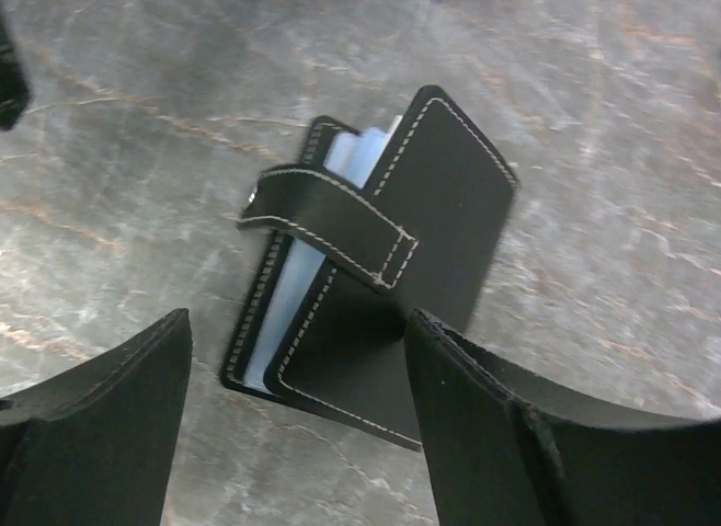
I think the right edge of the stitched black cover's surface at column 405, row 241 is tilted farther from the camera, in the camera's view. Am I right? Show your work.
Normal (right, down, forward): x=0.66, y=0.06, z=-0.75
Result: yes

